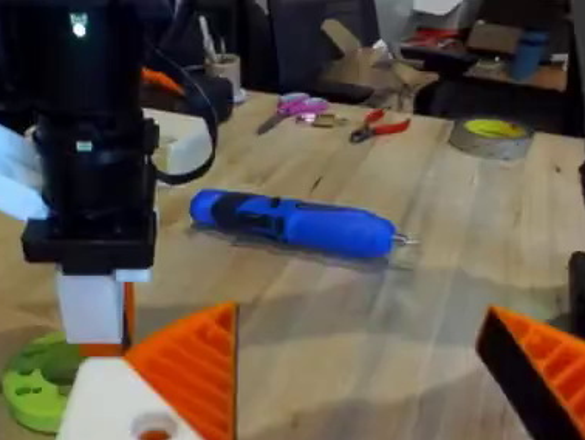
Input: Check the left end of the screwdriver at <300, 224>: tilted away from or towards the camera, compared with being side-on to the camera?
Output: away
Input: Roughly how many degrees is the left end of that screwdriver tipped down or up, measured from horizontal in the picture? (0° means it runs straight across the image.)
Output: 10 deg up
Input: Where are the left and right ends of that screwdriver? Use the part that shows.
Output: <190, 204> and <416, 244>
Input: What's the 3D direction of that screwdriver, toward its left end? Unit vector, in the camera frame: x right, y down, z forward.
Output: x=-0.95, y=-0.17, z=0.27
